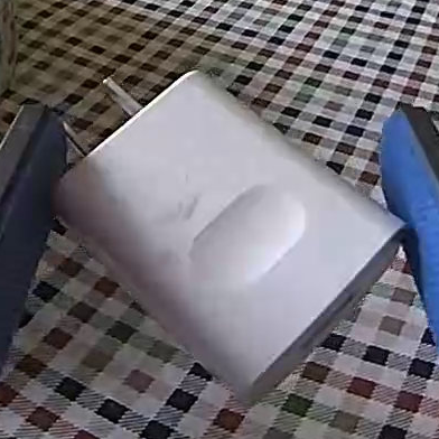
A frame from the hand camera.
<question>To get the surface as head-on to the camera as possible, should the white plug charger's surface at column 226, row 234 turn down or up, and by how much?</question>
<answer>turn it 19 degrees down</answer>
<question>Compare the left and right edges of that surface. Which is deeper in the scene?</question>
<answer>the left edge</answer>
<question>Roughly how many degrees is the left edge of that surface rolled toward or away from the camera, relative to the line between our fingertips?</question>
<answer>10 degrees away from the camera</answer>
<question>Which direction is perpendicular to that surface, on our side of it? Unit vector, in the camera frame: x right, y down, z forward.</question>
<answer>x=-0.17, y=-0.34, z=-0.93</answer>
